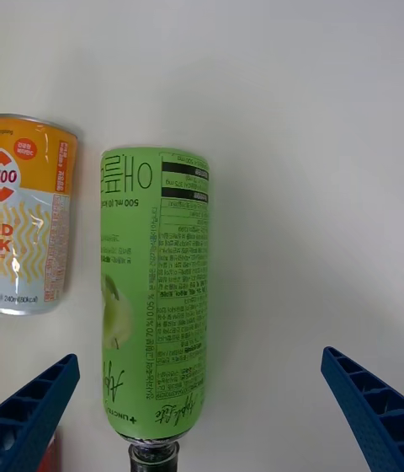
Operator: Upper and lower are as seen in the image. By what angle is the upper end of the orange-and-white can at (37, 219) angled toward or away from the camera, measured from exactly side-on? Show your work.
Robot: Ends: upper (42, 120); lower (33, 313)
Axis, lower to upper (right, down, forward): [0.11, -0.99, -0.06]
Result: toward the camera by 4 deg
